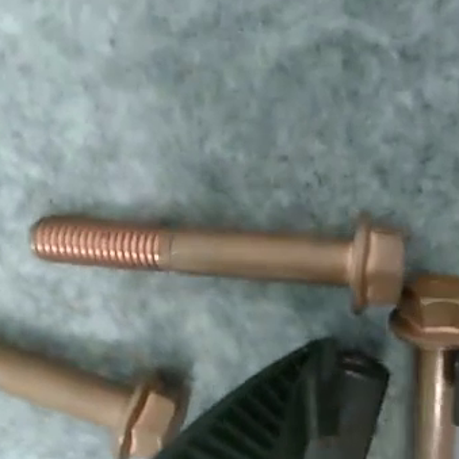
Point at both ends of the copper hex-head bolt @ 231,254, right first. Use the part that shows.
404,267 and 30,239
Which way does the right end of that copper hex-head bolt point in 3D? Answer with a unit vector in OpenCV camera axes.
x=0.95, y=0.06, z=-0.31
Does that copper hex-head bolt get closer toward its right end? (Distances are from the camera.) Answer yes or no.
yes
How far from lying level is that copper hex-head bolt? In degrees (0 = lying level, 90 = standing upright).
6°
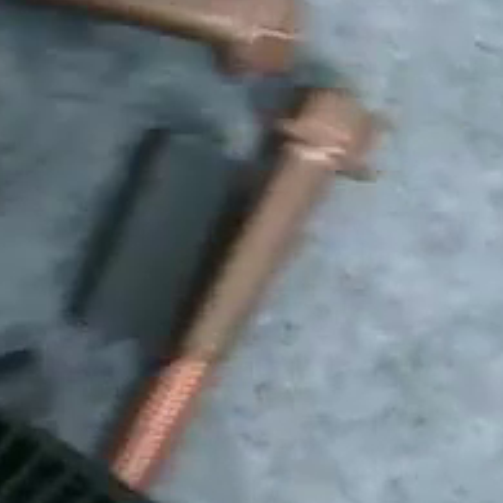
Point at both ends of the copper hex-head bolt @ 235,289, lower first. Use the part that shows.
120,479 and 353,96
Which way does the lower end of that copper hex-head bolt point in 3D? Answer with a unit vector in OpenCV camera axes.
x=-0.51, y=0.86, z=-0.03
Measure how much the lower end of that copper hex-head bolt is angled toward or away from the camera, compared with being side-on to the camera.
0°
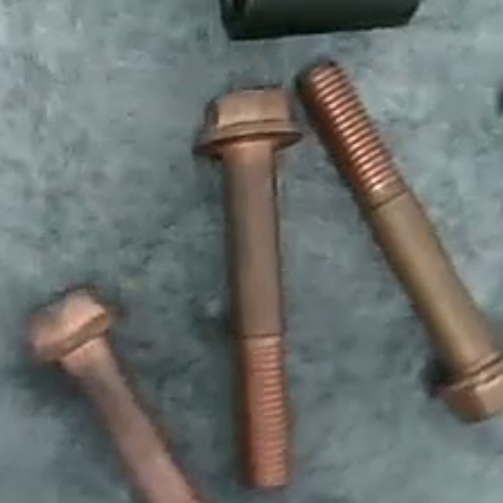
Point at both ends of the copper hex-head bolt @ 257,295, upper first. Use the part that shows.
242,91 and 271,488
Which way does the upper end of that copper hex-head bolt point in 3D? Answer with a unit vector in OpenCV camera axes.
x=-0.09, y=-0.99, z=0.09
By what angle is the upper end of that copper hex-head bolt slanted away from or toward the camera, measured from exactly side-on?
3° away
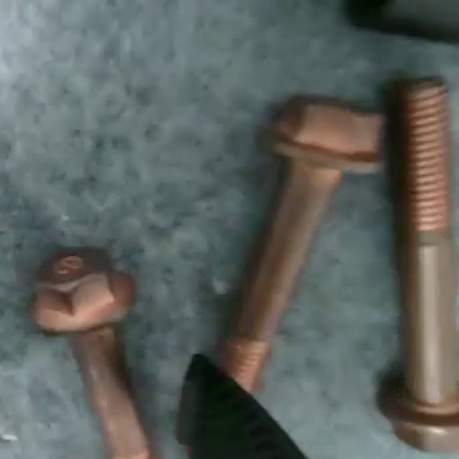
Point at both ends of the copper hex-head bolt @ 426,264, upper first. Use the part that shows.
421,78 and 428,450
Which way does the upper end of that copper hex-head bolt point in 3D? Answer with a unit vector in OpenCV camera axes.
x=-0.12, y=-0.95, z=-0.28
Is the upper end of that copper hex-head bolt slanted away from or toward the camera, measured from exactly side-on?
toward
